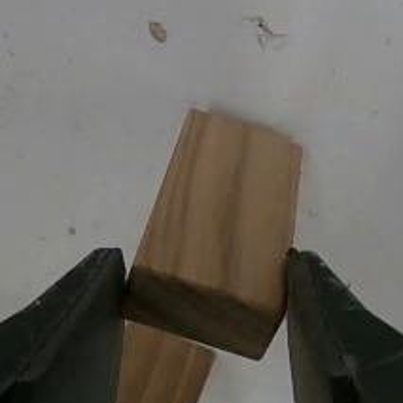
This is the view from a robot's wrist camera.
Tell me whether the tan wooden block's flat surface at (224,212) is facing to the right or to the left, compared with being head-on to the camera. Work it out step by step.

Normal (right, down, forward): (0.23, -0.73, -0.64)
Result: Right.

